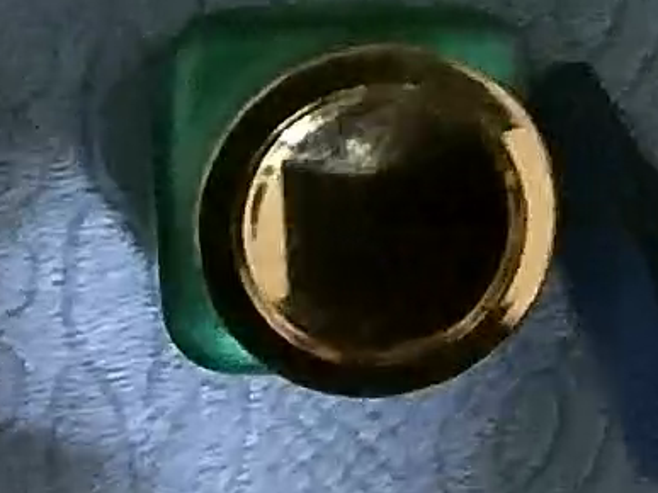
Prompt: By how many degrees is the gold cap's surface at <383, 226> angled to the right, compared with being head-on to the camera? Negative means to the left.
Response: 9

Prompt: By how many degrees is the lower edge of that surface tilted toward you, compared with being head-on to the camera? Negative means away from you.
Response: -12

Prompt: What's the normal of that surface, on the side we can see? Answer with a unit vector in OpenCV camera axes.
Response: x=0.10, y=0.22, z=-0.97

